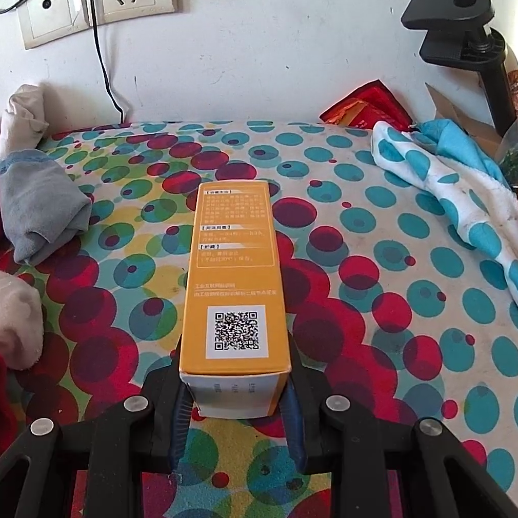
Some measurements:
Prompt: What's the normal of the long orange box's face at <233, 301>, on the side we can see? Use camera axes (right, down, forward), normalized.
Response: (0.09, -0.58, -0.81)

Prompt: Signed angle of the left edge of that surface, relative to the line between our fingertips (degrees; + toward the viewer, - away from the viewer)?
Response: 2

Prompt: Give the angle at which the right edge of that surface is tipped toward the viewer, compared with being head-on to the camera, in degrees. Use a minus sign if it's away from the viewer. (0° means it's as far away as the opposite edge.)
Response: -2

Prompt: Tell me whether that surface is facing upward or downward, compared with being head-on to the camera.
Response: Up.

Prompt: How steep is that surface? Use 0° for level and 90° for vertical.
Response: 7 deg.

